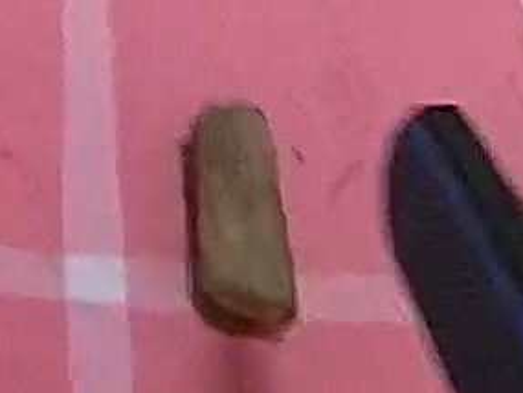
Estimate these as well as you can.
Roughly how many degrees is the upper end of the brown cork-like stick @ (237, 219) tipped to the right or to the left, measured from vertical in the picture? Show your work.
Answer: Ends: upper (225, 102); lower (248, 337)
Result: 6 degrees left
